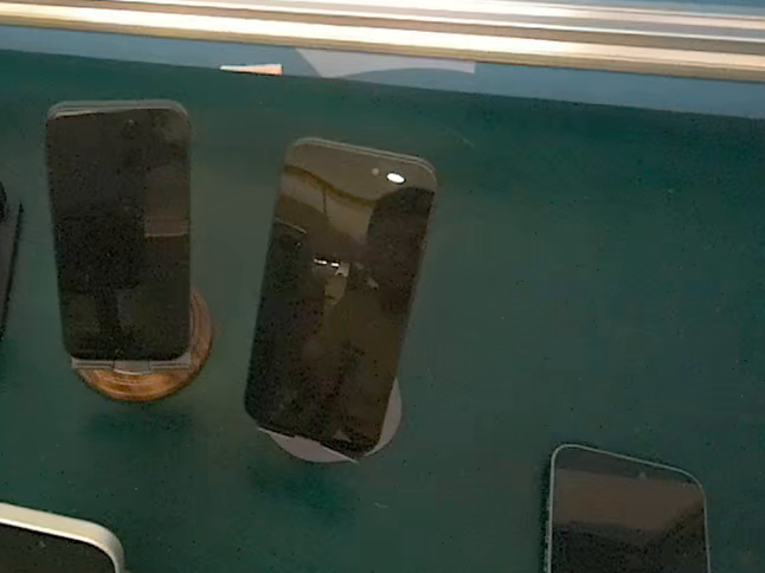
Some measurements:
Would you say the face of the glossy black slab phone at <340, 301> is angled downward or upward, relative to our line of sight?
down

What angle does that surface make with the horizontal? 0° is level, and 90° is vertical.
57°

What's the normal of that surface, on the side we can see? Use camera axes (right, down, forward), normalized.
[-0.09, 0.34, -0.94]

